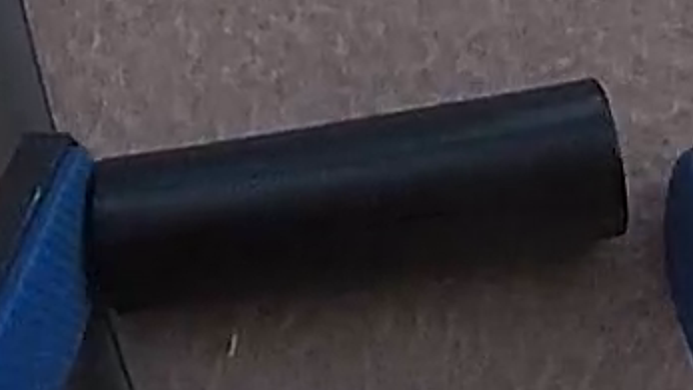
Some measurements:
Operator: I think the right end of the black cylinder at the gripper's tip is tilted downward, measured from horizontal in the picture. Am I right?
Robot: no
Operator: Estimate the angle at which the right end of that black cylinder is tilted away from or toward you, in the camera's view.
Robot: toward by 4°
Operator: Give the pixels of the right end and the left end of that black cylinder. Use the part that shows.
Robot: column 620, row 155 and column 82, row 243
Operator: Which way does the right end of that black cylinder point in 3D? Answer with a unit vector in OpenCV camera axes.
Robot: [0.98, -0.16, -0.07]
